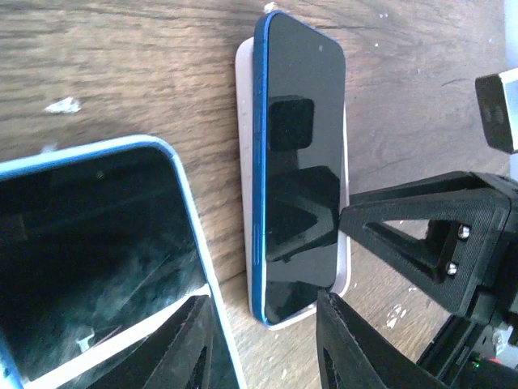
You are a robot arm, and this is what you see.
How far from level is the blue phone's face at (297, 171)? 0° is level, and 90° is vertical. 5°
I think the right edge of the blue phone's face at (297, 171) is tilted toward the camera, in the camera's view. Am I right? nope
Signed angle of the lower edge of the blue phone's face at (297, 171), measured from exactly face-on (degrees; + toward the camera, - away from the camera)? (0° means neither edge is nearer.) -4
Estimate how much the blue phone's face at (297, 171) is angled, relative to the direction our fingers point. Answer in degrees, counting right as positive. 44
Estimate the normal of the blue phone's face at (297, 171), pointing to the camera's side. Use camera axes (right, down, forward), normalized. (0.67, 0.10, -0.73)
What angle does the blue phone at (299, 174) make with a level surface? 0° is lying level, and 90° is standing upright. 4°
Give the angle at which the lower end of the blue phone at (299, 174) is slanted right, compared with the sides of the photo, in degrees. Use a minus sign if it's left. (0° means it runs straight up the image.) -2
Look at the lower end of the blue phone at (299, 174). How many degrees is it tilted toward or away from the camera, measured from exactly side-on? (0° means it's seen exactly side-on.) away from the camera by 3°
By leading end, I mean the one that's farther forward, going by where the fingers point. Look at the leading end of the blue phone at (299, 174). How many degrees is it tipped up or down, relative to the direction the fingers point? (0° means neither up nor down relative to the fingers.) up by 72°
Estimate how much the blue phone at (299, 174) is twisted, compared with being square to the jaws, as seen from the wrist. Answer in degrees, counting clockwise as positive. 2
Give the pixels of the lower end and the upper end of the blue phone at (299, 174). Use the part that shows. (293, 328) and (304, 10)
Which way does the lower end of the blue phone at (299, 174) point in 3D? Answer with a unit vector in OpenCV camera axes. (-0.02, 0.99, 0.11)
